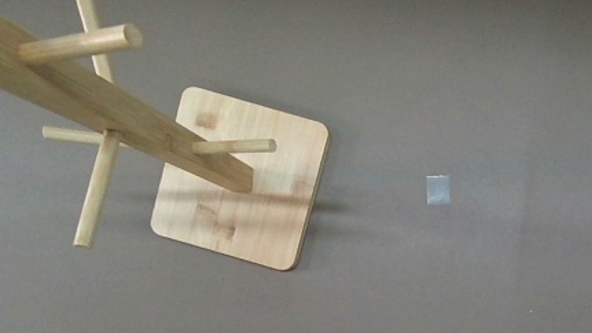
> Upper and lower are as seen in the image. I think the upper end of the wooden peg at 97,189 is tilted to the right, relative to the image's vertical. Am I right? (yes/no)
yes
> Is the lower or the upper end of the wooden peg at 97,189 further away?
upper
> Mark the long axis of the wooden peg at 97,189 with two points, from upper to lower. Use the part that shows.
112,130 and 82,247
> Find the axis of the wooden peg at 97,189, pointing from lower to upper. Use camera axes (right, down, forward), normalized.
x=0.16, y=-0.85, z=0.50
